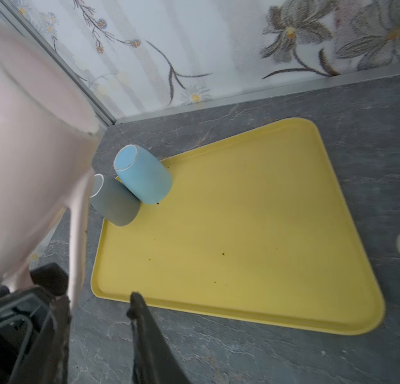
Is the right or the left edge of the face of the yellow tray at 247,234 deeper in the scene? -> Left
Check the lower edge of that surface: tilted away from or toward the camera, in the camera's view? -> Toward
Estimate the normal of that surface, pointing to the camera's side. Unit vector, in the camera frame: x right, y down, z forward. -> [-0.36, -0.47, -0.80]
